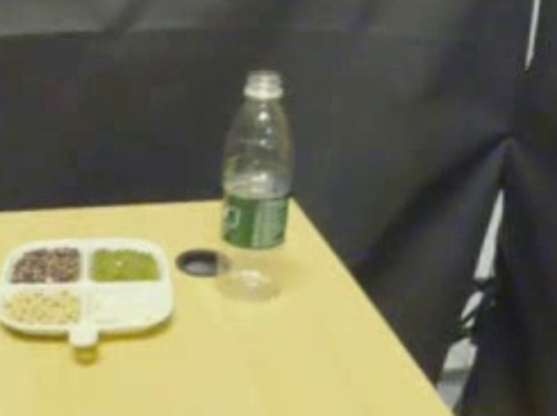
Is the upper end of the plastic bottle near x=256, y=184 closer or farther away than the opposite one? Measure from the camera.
closer
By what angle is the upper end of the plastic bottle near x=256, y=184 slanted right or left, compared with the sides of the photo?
5 deg right
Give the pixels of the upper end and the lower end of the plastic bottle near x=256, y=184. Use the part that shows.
x=264, y=71 and x=245, y=298
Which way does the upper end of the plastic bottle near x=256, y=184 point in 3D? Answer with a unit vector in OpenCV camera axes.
[0.08, -0.98, -0.21]
